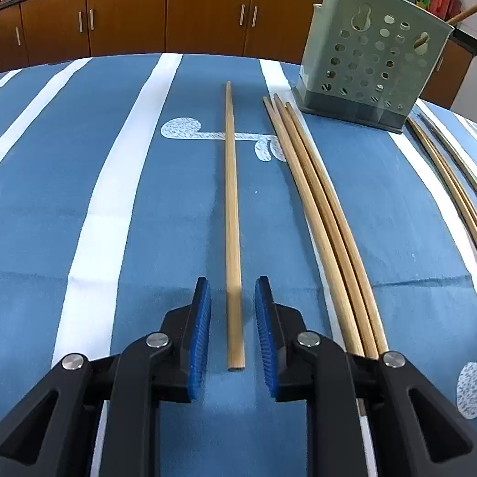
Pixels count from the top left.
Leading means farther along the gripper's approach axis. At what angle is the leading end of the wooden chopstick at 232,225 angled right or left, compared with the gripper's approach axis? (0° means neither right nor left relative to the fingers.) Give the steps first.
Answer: Ends: upper 228,82; lower 235,369
Axis, lower to upper (right, down, forward): [-0.03, -0.83, 0.56]
Fingers: [-0.03, -0.34, 0.94]
Result: Left by 1°.
